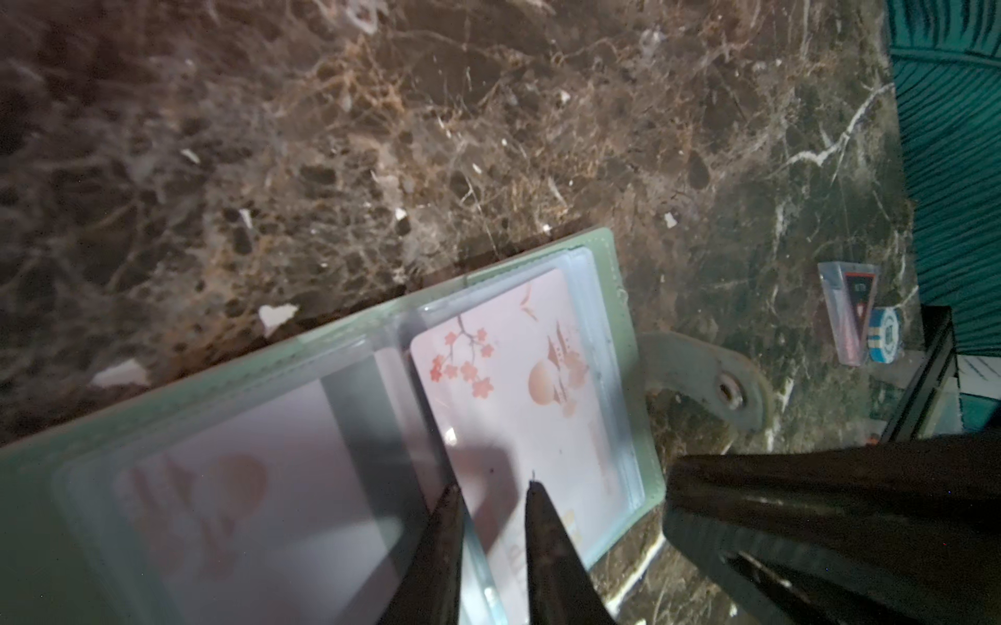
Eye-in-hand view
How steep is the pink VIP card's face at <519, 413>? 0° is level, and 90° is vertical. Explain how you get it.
Normal (right, down, forward): (0.51, 0.03, -0.86)
Up: (0.50, 0.03, -0.87)
Result: 1 degree
